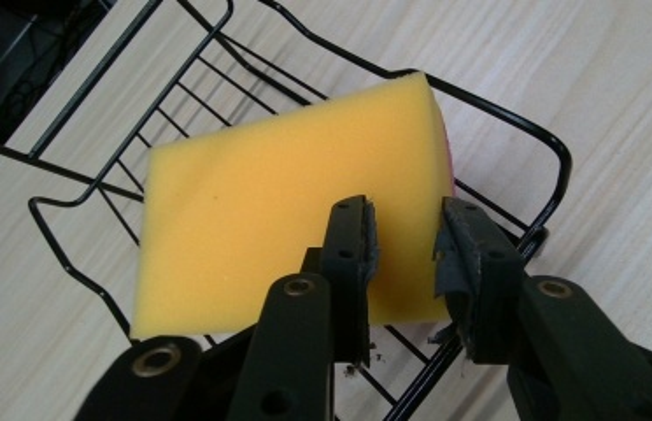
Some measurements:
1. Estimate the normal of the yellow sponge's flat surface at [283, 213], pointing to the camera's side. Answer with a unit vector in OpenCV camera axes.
x=-0.33, y=-0.14, z=-0.93
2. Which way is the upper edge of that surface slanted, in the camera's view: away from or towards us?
away
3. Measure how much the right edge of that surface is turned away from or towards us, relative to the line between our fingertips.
13° towards
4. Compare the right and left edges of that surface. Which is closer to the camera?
right
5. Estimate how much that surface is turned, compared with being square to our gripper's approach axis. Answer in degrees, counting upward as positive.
26
